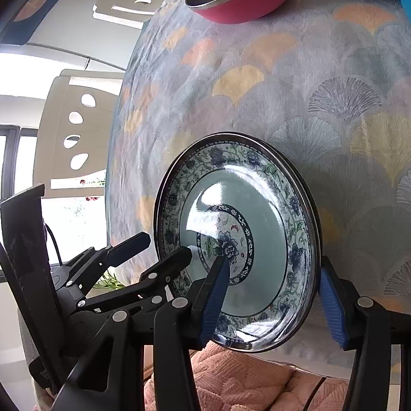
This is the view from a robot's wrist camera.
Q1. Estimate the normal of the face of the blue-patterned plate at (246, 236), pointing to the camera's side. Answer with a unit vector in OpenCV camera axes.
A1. (-0.67, 0.06, -0.74)

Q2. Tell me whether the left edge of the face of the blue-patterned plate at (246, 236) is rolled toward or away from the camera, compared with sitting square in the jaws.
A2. away

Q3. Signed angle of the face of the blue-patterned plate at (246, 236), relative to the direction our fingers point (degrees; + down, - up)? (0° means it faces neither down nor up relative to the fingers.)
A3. -11

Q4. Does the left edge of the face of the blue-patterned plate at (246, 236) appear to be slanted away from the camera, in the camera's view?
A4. yes

